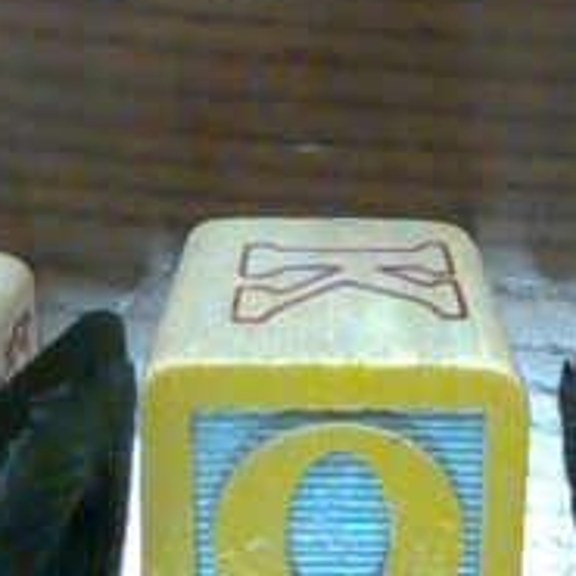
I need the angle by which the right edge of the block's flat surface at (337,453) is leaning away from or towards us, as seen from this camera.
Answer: 0 degrees.
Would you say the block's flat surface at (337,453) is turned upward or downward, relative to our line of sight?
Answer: Downward.
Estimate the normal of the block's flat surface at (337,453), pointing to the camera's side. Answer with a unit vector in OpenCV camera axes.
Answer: (-0.04, 0.38, -0.92)
